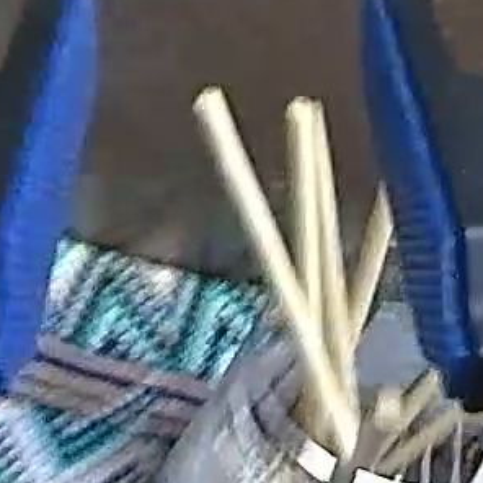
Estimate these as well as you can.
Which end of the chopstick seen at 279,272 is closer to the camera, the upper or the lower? The upper end
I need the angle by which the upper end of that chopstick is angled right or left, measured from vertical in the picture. 23° left
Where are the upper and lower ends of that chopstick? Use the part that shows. 205,88 and 357,452
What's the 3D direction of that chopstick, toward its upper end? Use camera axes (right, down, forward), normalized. [-0.31, -0.78, -0.54]
